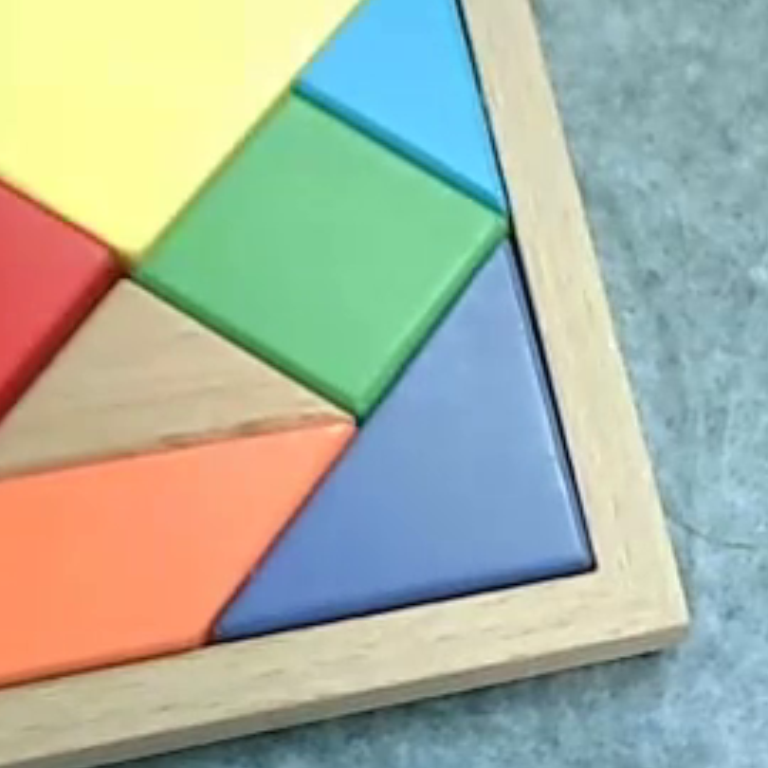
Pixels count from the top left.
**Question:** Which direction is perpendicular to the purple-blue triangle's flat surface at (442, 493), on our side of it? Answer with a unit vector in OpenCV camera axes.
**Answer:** x=-0.08, y=-0.44, z=-0.90

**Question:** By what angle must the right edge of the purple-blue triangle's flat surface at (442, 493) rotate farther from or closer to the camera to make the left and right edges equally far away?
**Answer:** turn it farther from the camera by 3°

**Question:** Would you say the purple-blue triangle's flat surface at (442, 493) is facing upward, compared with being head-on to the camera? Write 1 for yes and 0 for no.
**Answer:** 1

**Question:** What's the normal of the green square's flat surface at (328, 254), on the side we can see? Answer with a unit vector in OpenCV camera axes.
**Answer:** x=-0.09, y=-0.47, z=-0.88

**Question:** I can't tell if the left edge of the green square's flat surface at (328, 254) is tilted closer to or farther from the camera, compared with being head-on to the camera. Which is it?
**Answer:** farther from the camera

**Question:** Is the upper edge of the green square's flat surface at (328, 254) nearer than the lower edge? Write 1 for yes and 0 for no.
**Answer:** 0

